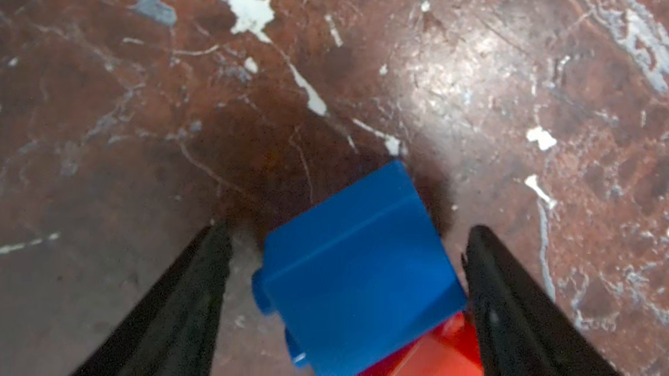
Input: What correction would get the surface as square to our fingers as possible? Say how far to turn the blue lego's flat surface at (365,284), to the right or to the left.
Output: turn it to the left by 5 degrees
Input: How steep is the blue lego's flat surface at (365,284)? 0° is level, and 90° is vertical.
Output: 6 degrees
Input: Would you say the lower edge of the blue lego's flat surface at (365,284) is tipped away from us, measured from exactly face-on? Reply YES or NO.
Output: YES
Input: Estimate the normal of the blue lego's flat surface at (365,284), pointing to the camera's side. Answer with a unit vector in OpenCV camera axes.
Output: [0.07, 0.44, -0.90]
